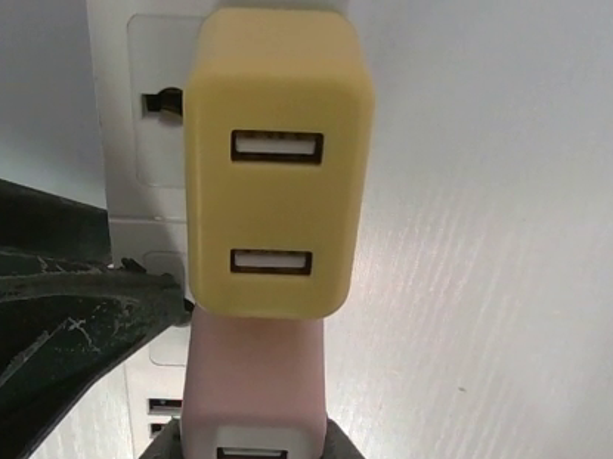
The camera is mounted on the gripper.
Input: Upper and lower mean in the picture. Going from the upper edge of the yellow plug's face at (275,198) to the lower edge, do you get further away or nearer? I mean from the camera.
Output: further away
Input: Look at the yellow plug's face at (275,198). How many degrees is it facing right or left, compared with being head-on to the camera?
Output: 0 degrees
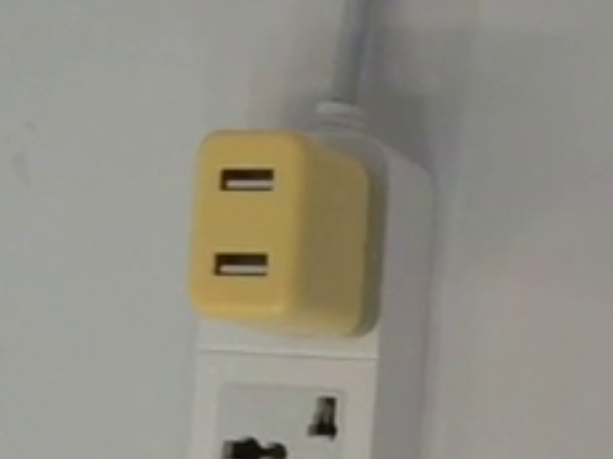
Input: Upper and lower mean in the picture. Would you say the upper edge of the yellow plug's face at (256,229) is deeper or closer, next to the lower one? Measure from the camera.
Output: deeper
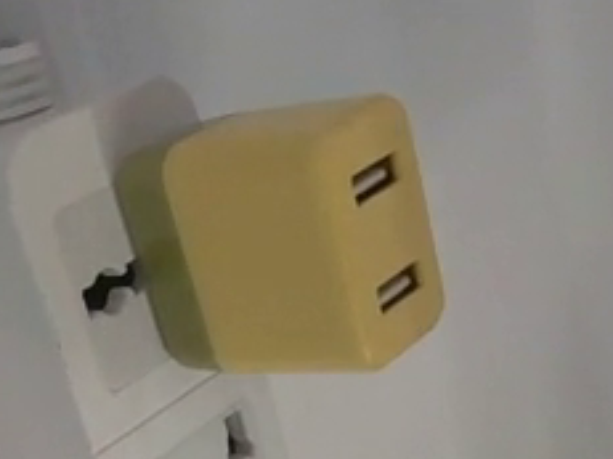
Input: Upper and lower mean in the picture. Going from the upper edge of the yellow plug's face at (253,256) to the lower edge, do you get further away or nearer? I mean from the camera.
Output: further away
